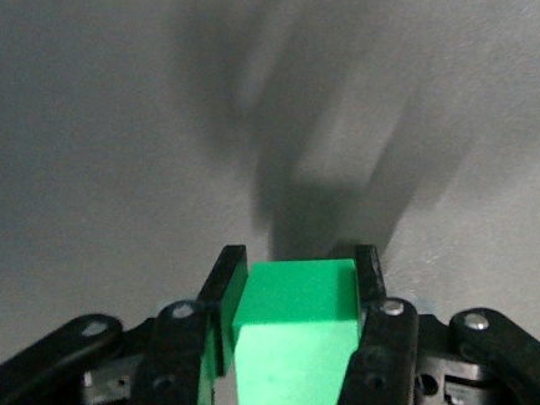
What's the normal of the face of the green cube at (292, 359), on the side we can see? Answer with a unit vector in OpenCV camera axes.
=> x=-0.11, y=0.34, z=-0.94
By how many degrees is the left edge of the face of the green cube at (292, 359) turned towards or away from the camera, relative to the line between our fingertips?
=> 1° towards
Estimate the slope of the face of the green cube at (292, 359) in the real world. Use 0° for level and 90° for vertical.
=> 11°
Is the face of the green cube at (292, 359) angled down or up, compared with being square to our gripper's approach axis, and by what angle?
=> 4° down
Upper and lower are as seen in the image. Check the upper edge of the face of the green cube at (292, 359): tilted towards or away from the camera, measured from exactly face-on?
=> towards
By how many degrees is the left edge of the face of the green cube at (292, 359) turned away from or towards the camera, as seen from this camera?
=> 4° away
